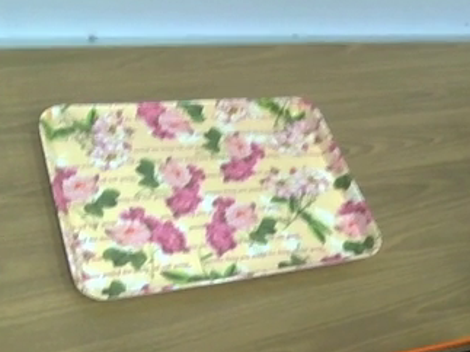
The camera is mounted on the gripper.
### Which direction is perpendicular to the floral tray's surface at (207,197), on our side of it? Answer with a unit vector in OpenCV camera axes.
x=0.23, y=-0.65, z=-0.73

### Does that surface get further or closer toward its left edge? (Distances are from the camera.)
closer

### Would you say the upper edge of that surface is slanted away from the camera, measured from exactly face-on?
yep

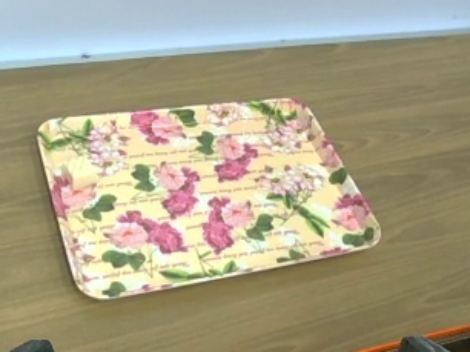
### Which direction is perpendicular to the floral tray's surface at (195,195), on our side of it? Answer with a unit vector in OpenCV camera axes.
x=0.21, y=-0.68, z=-0.70

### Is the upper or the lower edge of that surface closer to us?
the lower edge

